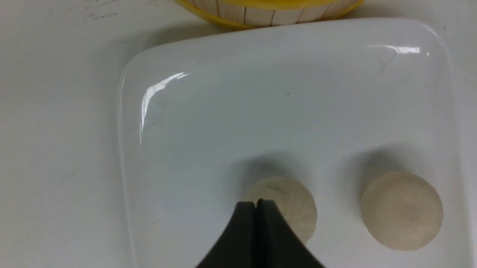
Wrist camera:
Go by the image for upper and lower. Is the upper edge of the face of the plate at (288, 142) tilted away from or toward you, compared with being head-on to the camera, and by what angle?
2 deg toward me

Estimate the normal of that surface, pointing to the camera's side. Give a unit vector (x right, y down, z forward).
(0.02, 0.01, -1.00)

